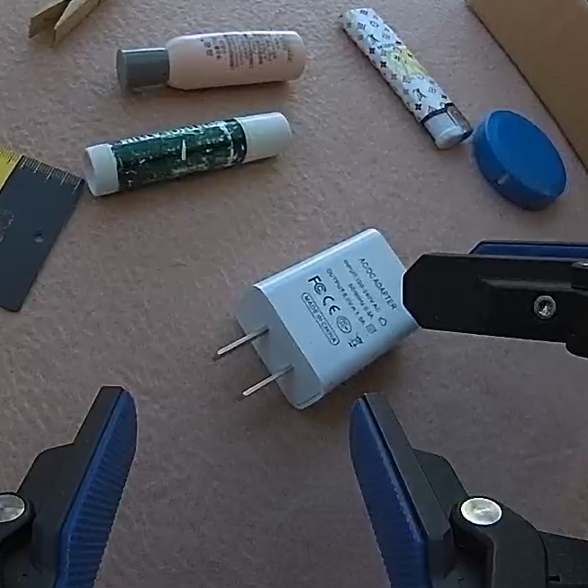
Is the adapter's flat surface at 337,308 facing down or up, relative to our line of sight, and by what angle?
up by 24 degrees
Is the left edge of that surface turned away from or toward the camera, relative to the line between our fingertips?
toward
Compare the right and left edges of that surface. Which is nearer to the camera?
left
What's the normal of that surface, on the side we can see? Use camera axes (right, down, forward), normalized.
x=0.37, y=-0.39, z=-0.84
